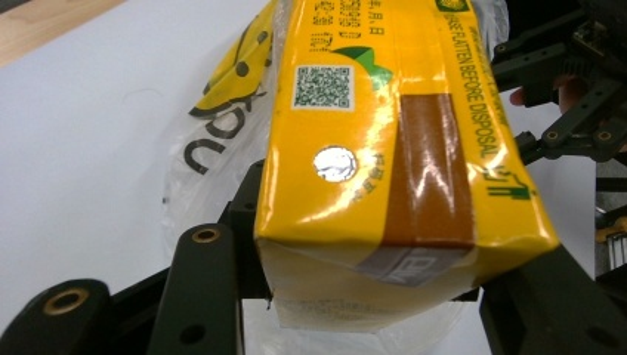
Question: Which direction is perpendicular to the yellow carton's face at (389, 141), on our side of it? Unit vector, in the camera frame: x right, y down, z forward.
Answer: [0.04, -0.44, -0.90]

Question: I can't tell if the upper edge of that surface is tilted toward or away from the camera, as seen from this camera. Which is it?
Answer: away from the camera

